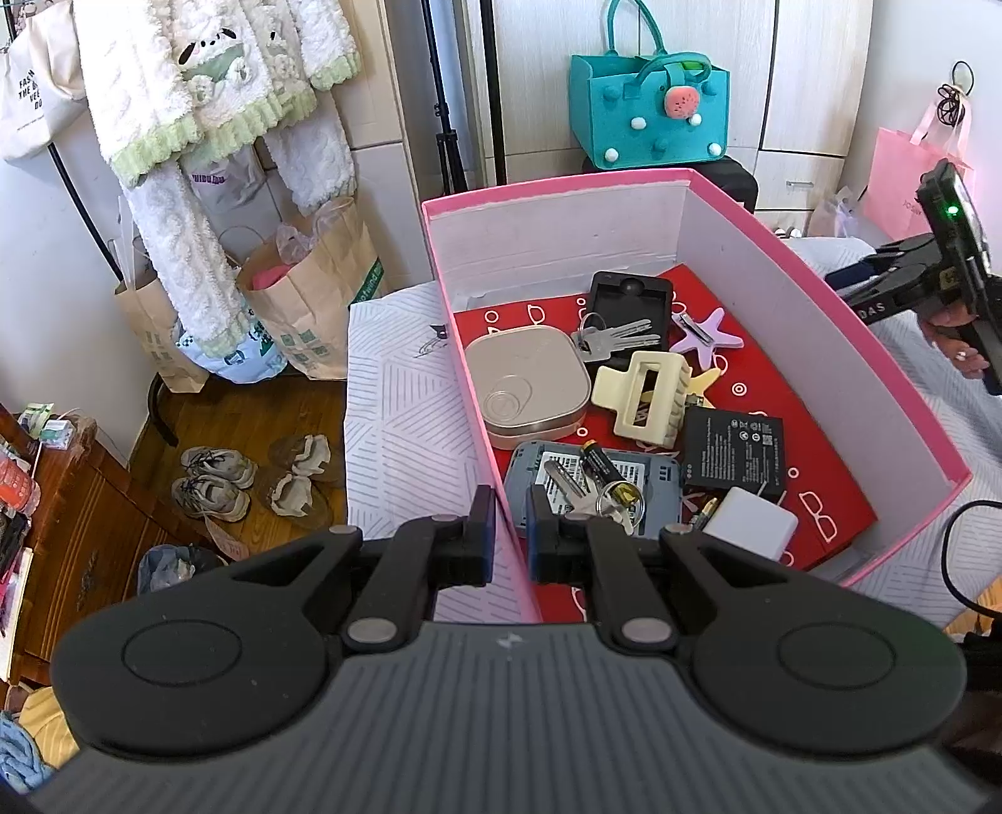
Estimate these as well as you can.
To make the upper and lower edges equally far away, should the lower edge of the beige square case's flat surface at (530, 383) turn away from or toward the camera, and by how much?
turn it away from the camera by 36 degrees

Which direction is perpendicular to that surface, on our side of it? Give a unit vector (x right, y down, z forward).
[-0.06, -0.55, -0.83]

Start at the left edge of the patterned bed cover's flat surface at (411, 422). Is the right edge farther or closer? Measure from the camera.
closer

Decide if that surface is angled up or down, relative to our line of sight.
up

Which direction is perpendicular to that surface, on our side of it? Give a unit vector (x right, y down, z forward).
[-0.12, -0.60, -0.79]

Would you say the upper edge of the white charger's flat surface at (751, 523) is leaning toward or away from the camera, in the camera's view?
away from the camera

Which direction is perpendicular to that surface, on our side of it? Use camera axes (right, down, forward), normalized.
[-0.32, -0.61, -0.72]

